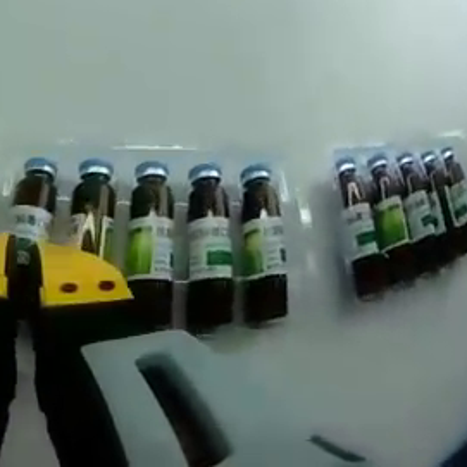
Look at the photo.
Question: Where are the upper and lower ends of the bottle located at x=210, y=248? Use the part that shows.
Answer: x=205, y=164 and x=208, y=331

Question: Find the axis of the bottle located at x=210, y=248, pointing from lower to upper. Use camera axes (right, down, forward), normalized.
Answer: [-0.11, -0.95, 0.28]

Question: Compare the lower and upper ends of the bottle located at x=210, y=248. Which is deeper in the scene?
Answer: upper

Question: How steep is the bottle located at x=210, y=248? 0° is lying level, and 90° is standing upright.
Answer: 0 deg

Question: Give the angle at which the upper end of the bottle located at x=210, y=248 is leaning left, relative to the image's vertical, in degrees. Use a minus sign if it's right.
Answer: 1

